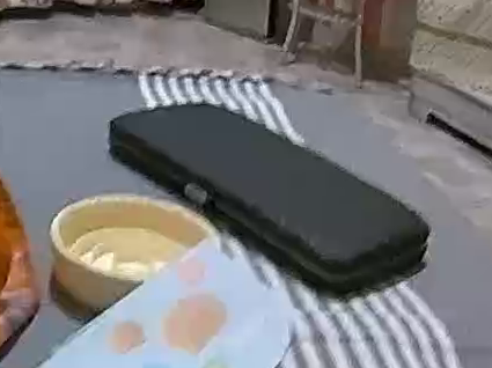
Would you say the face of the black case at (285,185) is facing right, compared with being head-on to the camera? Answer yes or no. yes
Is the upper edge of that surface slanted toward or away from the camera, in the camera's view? away
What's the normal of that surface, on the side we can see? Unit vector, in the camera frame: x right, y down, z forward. [0.15, -0.89, -0.43]
